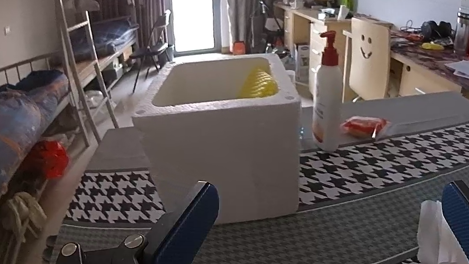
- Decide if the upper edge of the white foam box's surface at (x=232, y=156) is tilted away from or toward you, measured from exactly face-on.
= toward
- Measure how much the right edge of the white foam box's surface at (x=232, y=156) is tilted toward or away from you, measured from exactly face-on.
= 2° away
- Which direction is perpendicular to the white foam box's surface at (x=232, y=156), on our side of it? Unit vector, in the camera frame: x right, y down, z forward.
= [0.02, 0.52, -0.85]
